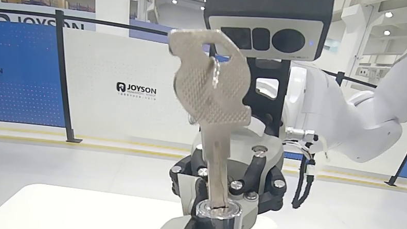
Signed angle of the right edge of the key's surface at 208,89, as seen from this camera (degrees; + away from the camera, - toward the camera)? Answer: 6
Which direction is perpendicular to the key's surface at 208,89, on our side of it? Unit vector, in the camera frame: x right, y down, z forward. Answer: (0.09, -0.03, -1.00)
